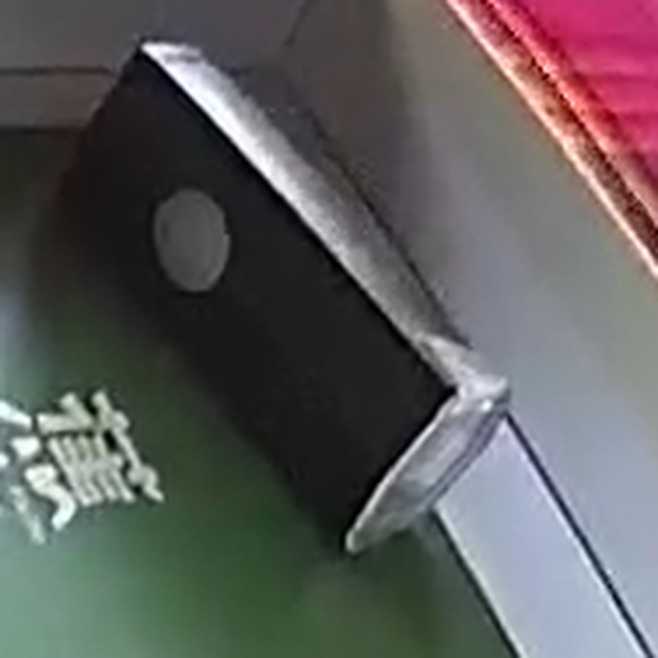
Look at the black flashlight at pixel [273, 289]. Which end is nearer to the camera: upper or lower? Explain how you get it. Ends: upper [103, 73]; lower [436, 510]
Axis, lower to upper (right, down, forward): x=-0.59, y=-0.74, z=0.33
Result: lower
